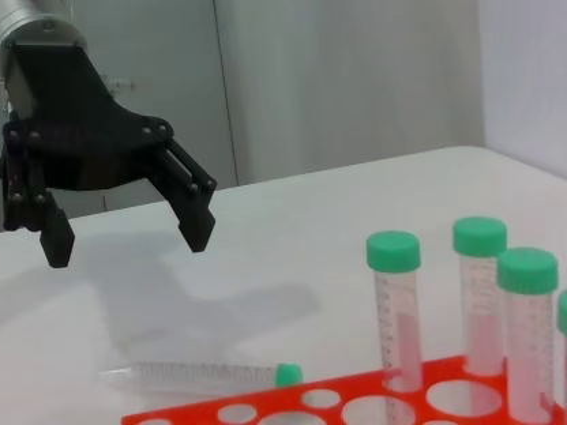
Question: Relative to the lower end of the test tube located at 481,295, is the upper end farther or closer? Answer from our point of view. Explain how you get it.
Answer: Ends: upper 476,217; lower 487,376
Axis, lower to upper (right, down, forward): [-0.12, -0.86, -0.49]
Result: closer

